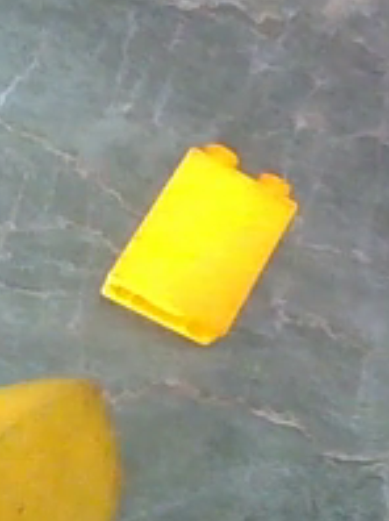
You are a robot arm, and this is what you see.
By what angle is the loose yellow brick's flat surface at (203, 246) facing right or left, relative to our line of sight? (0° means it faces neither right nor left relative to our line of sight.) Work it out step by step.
Normal (right, down, forward): [0.13, -0.12, -0.98]
Result: Right by 8 degrees
